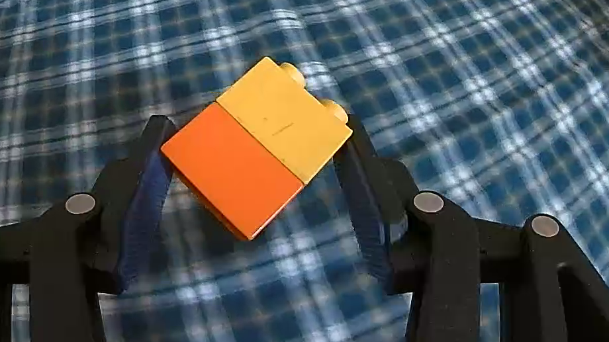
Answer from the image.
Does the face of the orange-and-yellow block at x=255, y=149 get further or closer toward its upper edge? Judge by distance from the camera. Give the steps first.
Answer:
Normal (right, down, forward): x=0.16, y=-0.23, z=-0.96
Result: further
